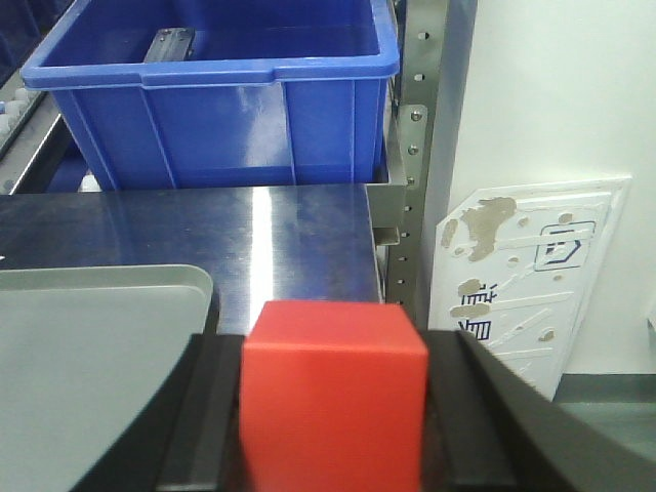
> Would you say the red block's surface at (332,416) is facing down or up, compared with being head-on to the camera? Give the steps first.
Normal (right, down, forward): (0.04, 0.22, -0.97)
Result: Down.
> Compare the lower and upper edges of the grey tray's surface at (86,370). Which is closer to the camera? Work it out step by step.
Normal (right, down, forward): (-0.06, -0.73, -0.68)
Result: Lower.
